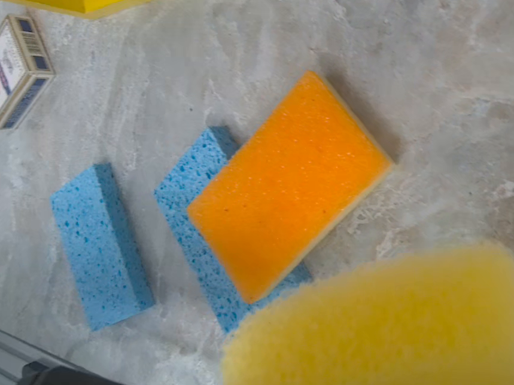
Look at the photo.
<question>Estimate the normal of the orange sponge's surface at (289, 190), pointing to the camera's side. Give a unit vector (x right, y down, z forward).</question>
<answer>[-0.57, 0.04, -0.82]</answer>
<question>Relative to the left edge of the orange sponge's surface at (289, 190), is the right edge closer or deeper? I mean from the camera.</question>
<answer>closer</answer>
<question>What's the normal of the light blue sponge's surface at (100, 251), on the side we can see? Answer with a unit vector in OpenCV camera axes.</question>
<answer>[-0.66, 0.13, -0.74]</answer>
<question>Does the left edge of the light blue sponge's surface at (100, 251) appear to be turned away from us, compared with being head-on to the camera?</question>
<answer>yes</answer>
